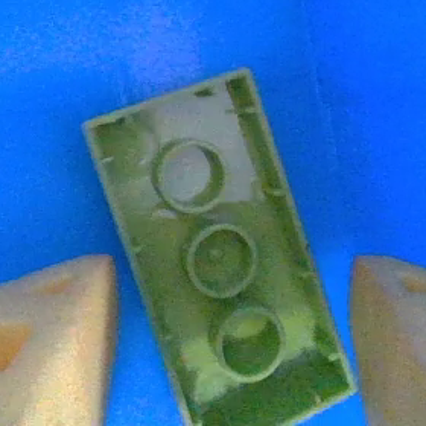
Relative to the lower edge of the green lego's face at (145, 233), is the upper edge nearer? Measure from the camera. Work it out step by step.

Normal (right, down, forward): x=0.22, y=0.18, z=-0.96
Result: Yep

